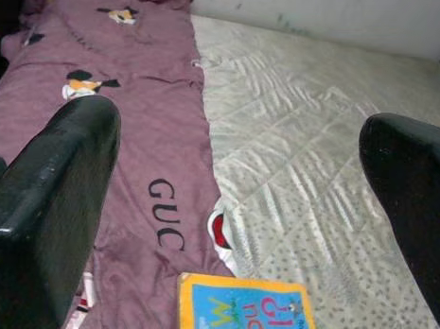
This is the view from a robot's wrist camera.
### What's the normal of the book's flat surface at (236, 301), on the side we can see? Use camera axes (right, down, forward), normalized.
[0.40, -0.61, -0.68]

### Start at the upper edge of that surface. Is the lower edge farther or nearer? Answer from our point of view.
nearer

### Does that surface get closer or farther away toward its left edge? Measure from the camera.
closer

